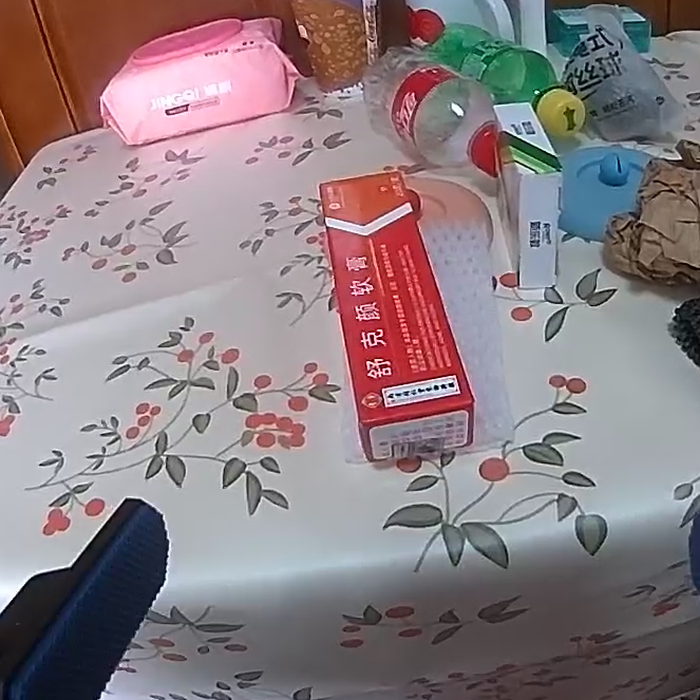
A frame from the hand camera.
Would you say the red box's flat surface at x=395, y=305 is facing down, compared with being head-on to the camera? No.
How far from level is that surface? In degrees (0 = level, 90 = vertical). 8 degrees.
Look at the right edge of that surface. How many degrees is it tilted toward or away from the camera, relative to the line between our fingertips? 3 degrees toward.
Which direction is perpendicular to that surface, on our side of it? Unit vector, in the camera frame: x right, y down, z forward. (-0.12, -0.62, -0.78)
